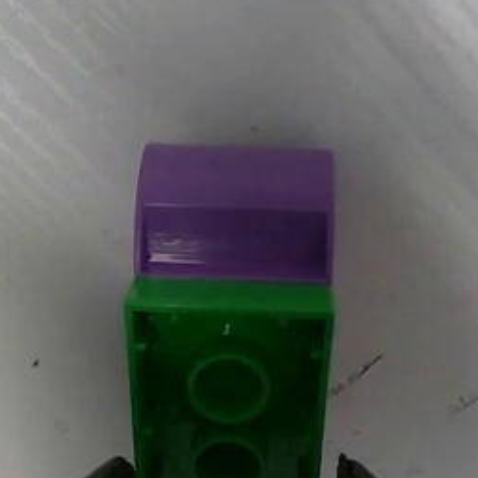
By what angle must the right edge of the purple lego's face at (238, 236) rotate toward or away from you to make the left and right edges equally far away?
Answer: Turn it 2 degrees away from me
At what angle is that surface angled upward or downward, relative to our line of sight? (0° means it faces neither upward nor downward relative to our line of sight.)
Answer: 6 degrees up
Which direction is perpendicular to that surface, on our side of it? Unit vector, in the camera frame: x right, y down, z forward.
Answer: [-0.04, -0.11, -0.99]
